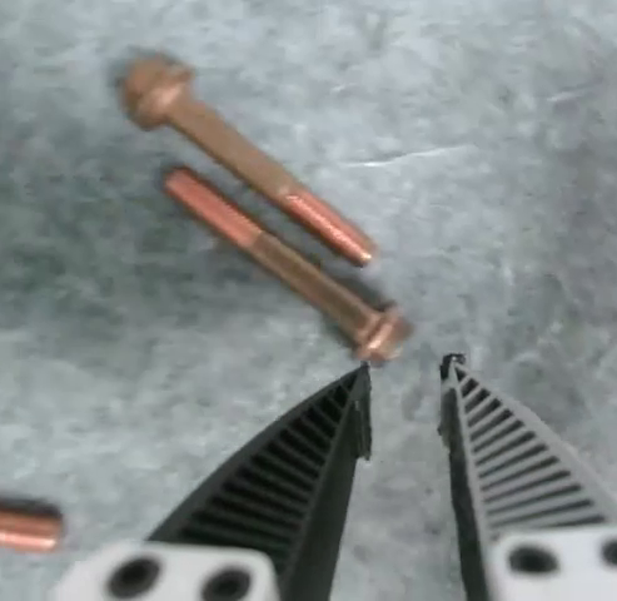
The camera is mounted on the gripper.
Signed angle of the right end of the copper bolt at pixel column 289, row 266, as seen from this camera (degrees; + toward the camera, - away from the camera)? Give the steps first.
Ends: right column 398, row 351; left column 169, row 173
Axis, left to right (right, down, forward): (0.78, 0.62, -0.08)
Result: 9

